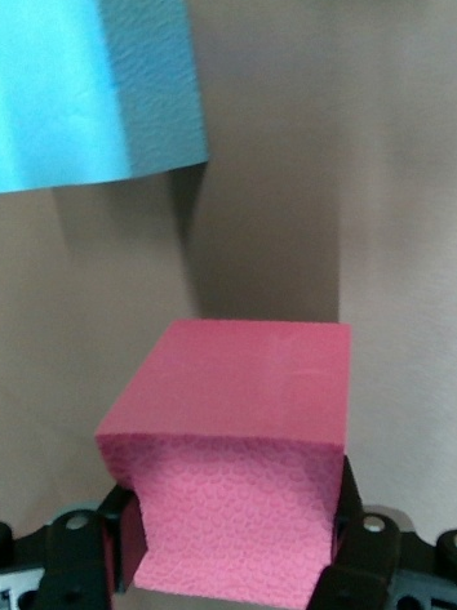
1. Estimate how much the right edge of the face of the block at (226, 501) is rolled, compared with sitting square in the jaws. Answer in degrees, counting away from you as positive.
-8
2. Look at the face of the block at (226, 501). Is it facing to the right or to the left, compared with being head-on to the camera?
left
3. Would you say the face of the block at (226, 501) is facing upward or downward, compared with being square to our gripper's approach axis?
down
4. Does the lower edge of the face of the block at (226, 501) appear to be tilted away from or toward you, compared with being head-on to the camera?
away
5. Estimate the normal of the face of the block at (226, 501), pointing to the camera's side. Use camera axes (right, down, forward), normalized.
[-0.21, 0.43, -0.88]
